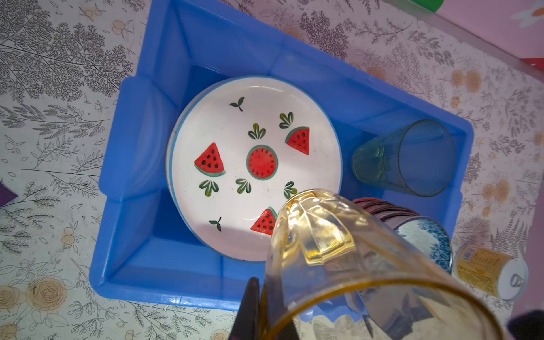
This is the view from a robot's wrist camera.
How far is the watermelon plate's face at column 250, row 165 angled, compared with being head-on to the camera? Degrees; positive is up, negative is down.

-1

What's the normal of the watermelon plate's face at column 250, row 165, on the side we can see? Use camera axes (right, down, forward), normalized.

x=0.23, y=0.04, z=-0.97

